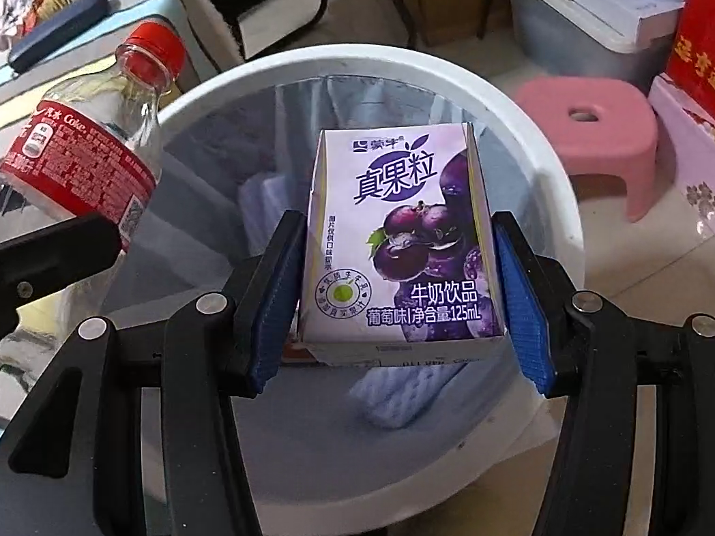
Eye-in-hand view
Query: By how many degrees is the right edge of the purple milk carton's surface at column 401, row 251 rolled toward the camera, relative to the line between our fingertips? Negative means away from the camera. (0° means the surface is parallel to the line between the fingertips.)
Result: 6
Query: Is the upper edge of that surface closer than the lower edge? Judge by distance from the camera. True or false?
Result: False
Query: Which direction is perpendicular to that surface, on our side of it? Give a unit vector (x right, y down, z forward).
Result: [-0.17, -0.41, -0.90]
